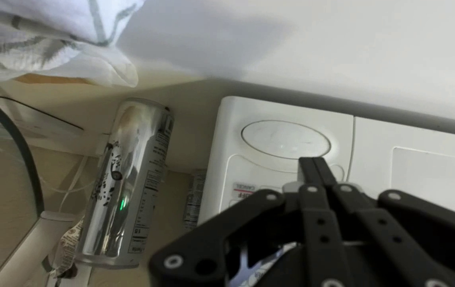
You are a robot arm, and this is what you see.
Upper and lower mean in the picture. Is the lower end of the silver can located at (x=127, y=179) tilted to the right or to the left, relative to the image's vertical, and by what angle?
left by 14 degrees
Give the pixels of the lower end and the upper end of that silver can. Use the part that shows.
(x=106, y=268) and (x=147, y=100)
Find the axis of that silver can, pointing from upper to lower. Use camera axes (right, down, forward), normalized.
[-0.14, 0.95, -0.27]
